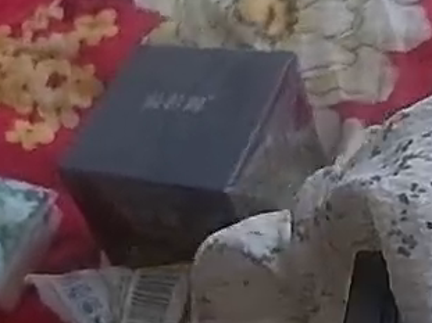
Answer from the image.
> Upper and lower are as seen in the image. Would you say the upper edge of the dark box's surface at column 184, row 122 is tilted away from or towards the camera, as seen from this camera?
away from the camera
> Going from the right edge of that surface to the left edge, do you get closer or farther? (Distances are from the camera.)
farther
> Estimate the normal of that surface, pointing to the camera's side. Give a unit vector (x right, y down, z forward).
x=-0.28, y=-0.66, z=-0.70
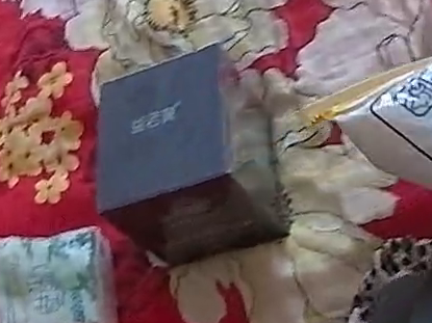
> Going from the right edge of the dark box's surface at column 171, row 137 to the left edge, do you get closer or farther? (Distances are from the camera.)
farther
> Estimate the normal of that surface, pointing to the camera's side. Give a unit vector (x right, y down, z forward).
x=-0.44, y=-0.43, z=-0.79
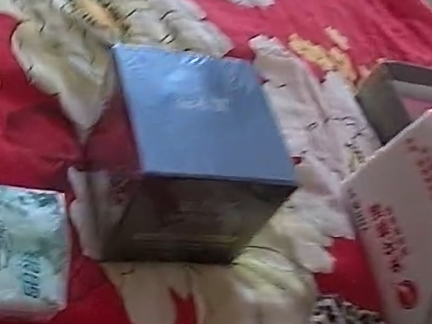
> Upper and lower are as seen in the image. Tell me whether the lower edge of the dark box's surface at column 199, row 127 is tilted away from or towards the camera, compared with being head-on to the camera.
towards the camera
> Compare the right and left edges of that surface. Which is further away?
the right edge
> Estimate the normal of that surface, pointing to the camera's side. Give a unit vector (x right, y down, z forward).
x=0.40, y=-0.57, z=-0.71
